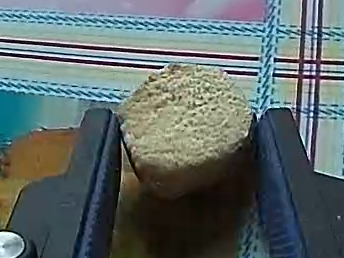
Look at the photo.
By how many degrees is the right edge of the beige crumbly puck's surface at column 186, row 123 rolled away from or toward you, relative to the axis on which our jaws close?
4° toward.
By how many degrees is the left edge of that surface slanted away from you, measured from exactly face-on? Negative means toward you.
3
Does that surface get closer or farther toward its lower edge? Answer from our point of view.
Closer.
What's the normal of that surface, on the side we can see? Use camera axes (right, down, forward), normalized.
x=-0.06, y=-0.47, z=-0.88
